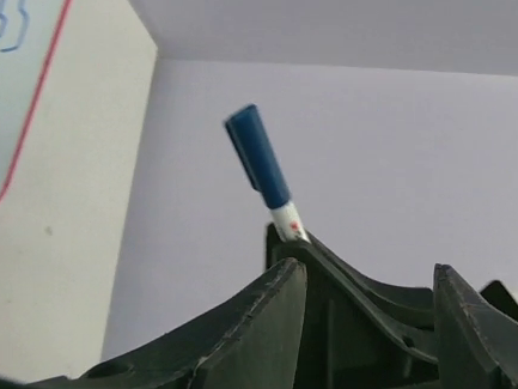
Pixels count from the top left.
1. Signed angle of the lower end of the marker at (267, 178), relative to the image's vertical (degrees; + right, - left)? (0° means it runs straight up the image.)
25
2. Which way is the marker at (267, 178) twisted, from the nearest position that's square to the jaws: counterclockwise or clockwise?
Counterclockwise
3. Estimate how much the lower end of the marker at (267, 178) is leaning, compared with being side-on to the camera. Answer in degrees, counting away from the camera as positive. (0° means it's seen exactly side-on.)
27
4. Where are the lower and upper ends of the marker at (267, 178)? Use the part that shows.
(298, 245) and (236, 110)
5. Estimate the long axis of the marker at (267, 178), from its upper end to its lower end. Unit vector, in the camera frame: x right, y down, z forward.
(0.37, 0.80, 0.47)
